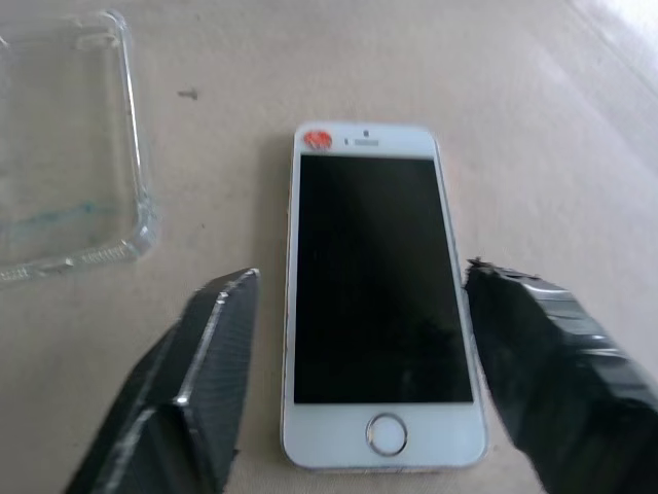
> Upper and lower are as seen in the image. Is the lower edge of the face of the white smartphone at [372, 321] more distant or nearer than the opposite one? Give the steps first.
Normal (right, down, forward): [0.07, -0.48, -0.88]
Result: Nearer
